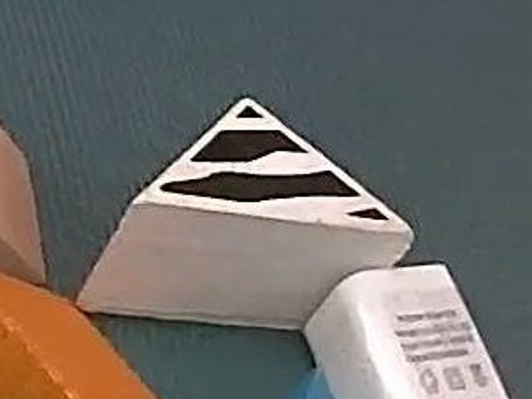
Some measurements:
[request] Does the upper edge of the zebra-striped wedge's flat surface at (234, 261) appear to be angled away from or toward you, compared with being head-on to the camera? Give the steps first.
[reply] Normal (right, down, forward): (0.25, 0.72, -0.64)
Result: Toward me.
